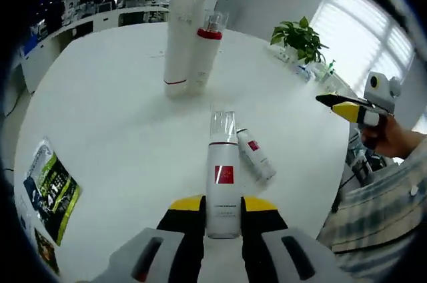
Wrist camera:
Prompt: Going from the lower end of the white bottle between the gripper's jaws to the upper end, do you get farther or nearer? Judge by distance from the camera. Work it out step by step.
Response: Ends: upper (222, 111); lower (223, 238)
Axis, lower to upper (right, down, forward): x=0.02, y=-0.85, z=0.52
Result: Farther

